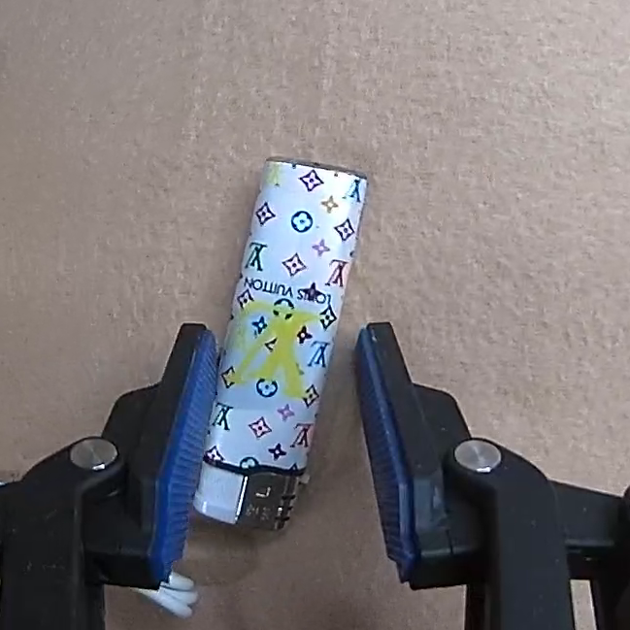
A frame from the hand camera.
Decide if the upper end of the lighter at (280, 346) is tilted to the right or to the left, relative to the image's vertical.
Right

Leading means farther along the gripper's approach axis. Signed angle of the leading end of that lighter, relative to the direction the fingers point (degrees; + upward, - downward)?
62

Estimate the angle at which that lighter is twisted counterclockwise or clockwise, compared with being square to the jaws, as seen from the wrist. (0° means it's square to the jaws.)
CW by 16 degrees

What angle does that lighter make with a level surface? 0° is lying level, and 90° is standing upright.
7 degrees

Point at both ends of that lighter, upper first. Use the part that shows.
(324, 164) and (234, 526)

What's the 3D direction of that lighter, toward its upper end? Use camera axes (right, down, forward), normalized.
(0.23, -0.97, 0.03)

